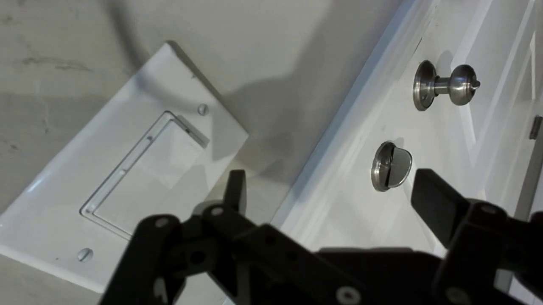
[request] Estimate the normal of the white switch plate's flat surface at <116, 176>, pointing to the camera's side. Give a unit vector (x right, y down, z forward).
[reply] [0.64, 0.09, -0.76]
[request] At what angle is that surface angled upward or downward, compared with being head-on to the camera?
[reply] Down by 9°
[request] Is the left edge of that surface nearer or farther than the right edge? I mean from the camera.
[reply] Nearer
